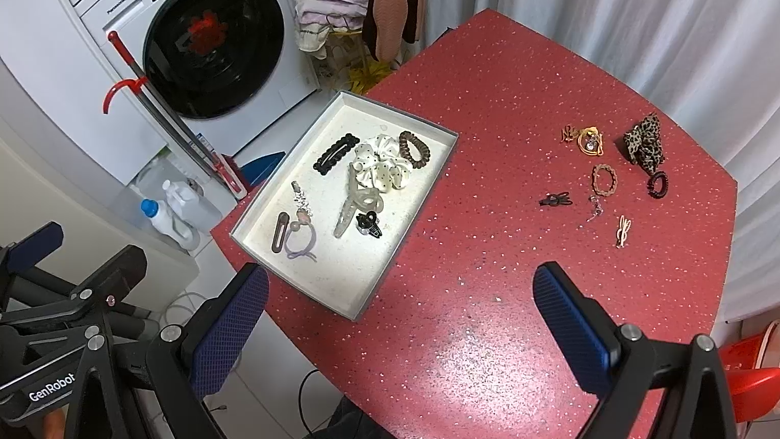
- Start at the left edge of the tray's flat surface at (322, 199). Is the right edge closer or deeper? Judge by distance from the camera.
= Closer
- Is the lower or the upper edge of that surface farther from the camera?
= The upper edge
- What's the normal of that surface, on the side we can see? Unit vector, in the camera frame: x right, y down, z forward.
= x=-0.07, y=-0.36, z=-0.93
